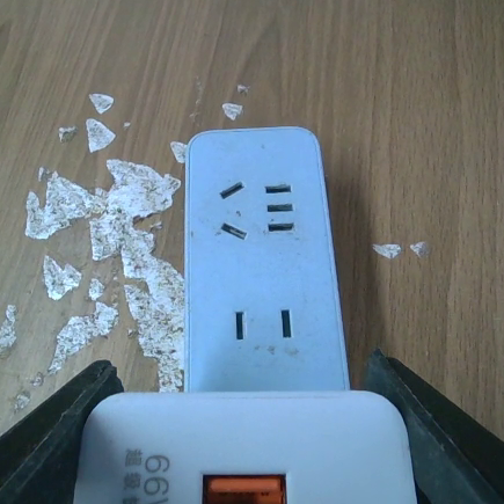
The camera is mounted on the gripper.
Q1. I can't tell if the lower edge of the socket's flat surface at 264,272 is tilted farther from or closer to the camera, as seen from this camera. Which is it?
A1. closer

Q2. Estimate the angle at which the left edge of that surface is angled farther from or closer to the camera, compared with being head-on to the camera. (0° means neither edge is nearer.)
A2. farther by 2 deg

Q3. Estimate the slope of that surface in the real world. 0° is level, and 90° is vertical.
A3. 2 deg

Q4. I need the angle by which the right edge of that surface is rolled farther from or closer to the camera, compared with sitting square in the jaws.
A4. closer by 4 deg

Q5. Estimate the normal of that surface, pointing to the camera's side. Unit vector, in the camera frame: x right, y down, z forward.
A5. x=-0.06, y=-0.33, z=-0.94

